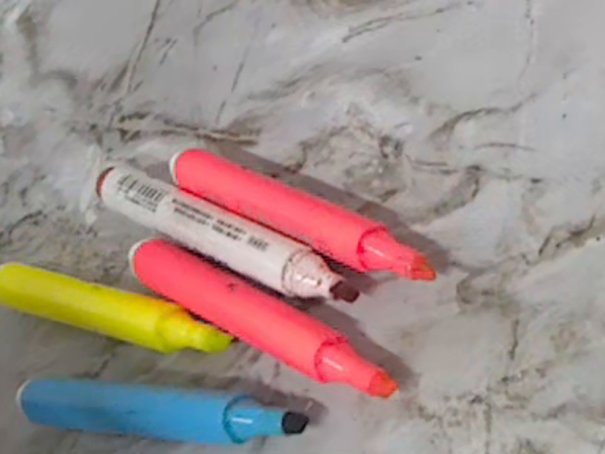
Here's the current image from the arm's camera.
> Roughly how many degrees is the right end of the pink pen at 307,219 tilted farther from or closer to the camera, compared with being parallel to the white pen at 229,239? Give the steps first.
Ends: right 435,276; left 174,161
Axis, left to right (right, down, forward): x=0.67, y=0.29, z=-0.68
Other ends: right 355,297; left 97,179
Other axis, left to right: x=0.68, y=0.28, z=-0.68
Result: 0°.
